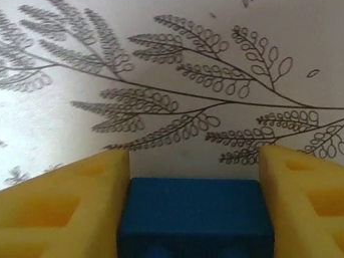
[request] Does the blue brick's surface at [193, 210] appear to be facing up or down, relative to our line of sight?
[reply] Up.
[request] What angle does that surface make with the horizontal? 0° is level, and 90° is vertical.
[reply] 88°.
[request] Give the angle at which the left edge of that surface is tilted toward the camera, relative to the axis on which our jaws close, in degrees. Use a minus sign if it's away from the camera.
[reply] 2
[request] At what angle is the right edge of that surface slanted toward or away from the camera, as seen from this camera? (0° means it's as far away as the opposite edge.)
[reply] 2° away from the camera.
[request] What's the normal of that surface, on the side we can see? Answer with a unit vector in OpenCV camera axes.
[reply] x=0.01, y=-0.89, z=-0.45
